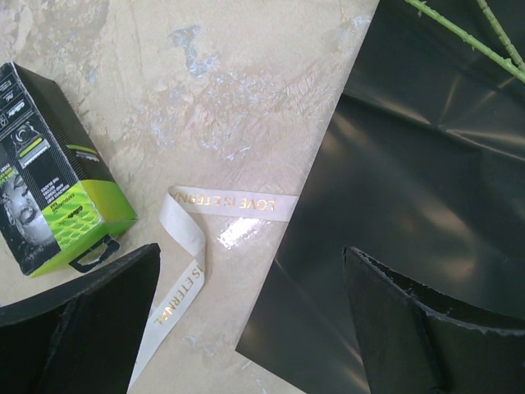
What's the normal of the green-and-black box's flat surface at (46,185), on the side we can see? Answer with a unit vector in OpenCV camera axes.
x=-0.19, y=-0.02, z=-0.98

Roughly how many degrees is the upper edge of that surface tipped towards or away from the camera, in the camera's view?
4° away

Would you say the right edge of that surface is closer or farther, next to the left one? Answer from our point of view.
Closer

